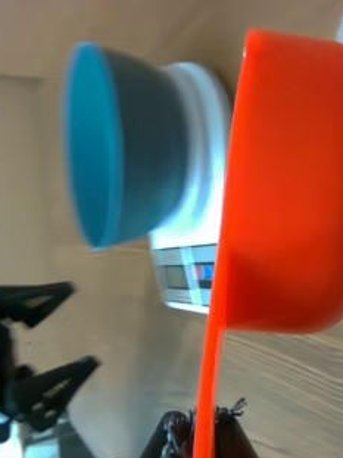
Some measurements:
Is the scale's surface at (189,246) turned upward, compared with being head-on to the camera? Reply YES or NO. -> NO
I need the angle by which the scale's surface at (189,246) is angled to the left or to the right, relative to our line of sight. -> To the left by 63°.
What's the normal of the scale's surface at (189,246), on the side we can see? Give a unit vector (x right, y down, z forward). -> [-0.89, 0.19, -0.41]
